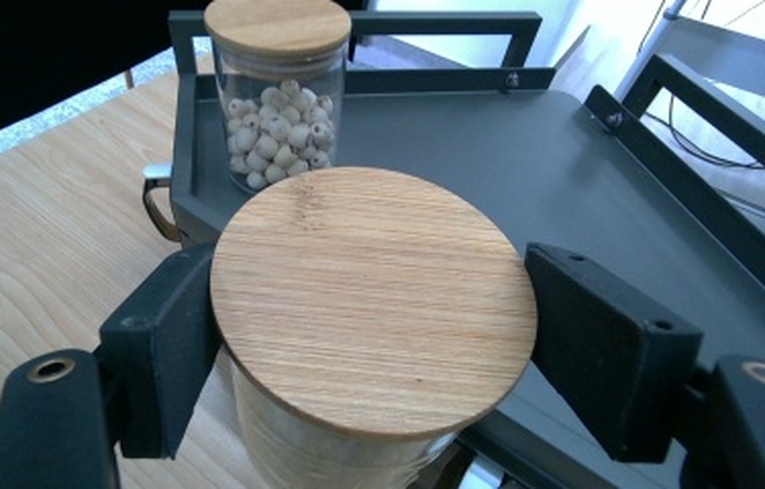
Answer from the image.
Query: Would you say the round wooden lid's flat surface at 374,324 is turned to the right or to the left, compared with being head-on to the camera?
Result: Right
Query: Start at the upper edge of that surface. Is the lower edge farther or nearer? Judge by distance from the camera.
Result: Nearer
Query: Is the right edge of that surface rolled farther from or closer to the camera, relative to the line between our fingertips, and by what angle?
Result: 3° farther
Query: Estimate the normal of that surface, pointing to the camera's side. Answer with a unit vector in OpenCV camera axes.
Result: x=0.15, y=-0.64, z=-0.76
